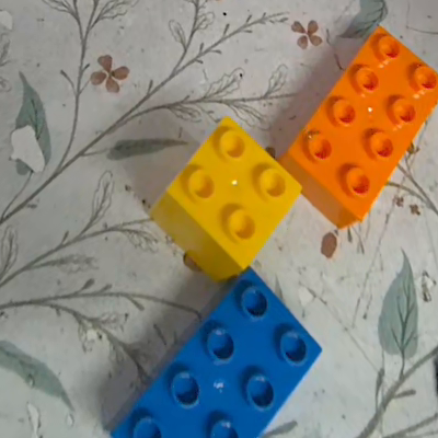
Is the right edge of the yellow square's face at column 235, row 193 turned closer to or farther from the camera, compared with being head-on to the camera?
Farther.

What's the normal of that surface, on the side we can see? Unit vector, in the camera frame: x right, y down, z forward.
[0.20, -0.08, -0.98]

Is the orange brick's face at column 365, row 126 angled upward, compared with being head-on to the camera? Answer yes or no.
Yes.

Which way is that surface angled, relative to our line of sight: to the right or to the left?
Right.

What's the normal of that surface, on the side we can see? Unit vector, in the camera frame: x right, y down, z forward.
[0.14, -0.13, -0.98]

